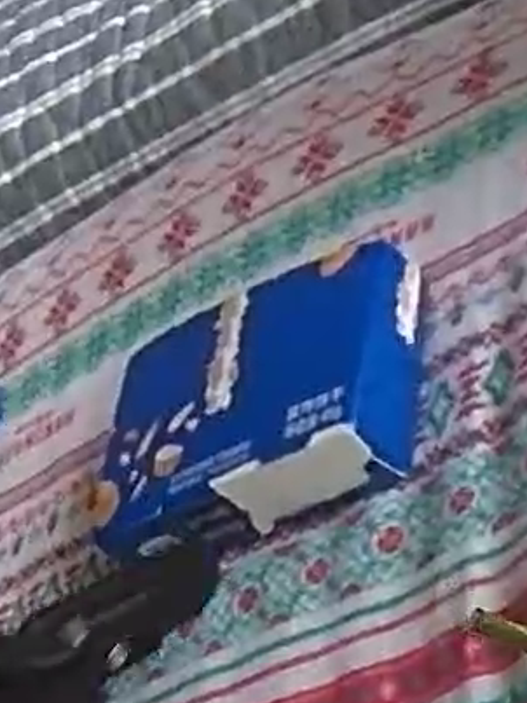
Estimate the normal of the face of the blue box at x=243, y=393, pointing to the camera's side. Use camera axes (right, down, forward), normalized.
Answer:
[-0.62, -0.54, -0.57]
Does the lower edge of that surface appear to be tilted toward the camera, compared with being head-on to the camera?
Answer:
Yep
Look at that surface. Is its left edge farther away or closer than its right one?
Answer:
Farther away
